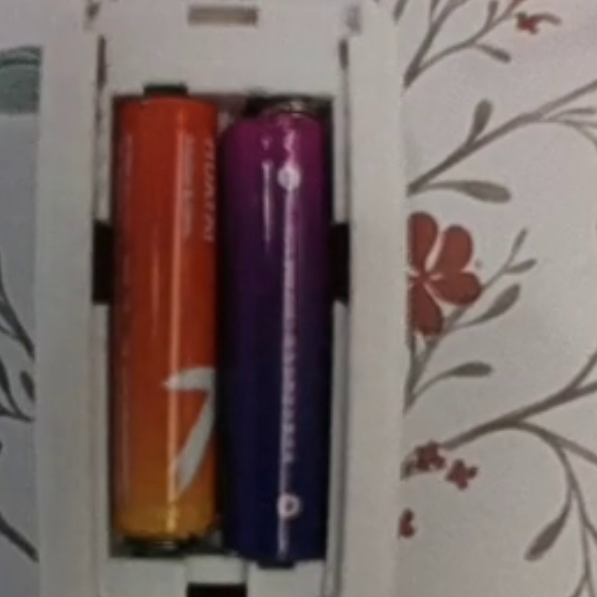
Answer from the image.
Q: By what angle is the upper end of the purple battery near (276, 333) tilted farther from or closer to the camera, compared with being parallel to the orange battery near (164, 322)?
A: 1° closer
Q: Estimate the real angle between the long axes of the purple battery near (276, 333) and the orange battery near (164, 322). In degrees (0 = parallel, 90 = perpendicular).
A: 3°
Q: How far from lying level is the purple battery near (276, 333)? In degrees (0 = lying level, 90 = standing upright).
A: 7°
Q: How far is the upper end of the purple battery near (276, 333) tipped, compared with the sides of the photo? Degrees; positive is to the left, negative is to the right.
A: 1
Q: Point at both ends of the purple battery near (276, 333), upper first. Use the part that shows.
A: (269, 103) and (278, 563)
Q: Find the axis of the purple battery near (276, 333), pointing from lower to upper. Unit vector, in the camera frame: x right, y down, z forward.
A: (-0.02, -1.00, 0.03)
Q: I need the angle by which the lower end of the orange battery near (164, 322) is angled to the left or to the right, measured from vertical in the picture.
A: 1° left
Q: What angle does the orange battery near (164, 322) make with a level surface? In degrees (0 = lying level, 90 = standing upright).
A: 6°
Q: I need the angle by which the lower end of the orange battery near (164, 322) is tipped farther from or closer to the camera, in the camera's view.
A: 1° closer
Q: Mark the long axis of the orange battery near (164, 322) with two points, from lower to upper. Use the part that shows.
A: (162, 549) and (169, 96)
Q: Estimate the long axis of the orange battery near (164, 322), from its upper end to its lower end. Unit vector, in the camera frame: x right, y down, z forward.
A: (-0.02, 1.00, -0.06)
